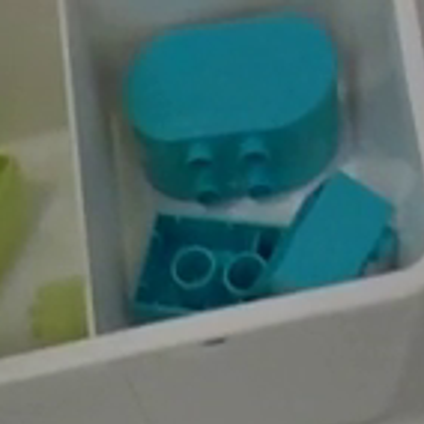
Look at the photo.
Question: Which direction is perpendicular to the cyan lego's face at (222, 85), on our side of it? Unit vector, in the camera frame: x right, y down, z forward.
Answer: (-0.14, -0.52, -0.84)

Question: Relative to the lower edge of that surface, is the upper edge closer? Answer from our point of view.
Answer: No

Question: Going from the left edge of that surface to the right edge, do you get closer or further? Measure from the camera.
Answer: Closer

